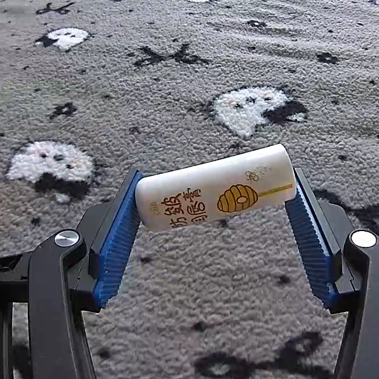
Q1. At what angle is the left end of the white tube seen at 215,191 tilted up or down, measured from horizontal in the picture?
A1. down by 15°

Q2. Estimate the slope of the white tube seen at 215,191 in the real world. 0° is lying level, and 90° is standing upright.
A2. 9°

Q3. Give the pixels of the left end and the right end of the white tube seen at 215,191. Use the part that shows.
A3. 137,210 and 292,169

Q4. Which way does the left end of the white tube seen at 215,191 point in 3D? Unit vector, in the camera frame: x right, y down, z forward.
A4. [-0.96, 0.25, 0.10]

